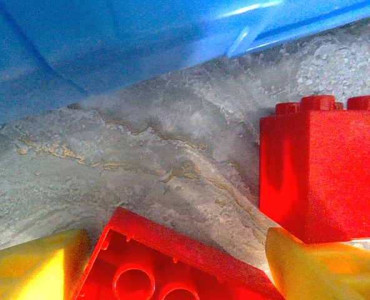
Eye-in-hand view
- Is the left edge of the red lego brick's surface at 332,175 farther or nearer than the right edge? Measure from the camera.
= Nearer.
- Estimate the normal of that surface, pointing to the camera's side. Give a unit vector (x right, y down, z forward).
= x=0.09, y=0.07, z=-0.99
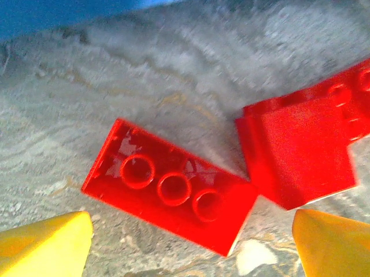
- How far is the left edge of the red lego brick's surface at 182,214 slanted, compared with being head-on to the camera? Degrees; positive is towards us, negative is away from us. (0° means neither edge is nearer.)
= 2
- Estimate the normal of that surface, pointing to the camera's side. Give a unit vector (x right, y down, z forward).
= x=0.04, y=-0.05, z=-1.00
